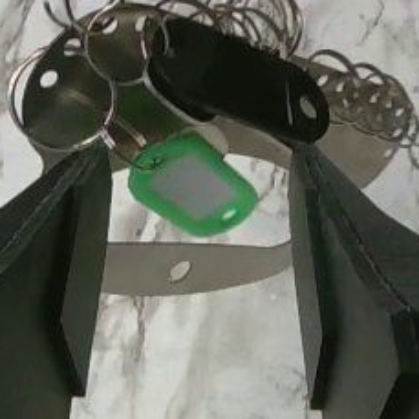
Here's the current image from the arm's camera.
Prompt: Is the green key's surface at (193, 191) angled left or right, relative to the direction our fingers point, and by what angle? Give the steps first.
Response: Normal (right, down, forward): [0.18, 0.80, -0.57]
Fingers: [0.02, -0.87, 0.50]
Result: right by 12 degrees

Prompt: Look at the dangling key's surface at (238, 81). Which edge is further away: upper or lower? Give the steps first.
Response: Normal (right, down, forward): [0.55, -0.30, -0.78]
Result: the upper edge

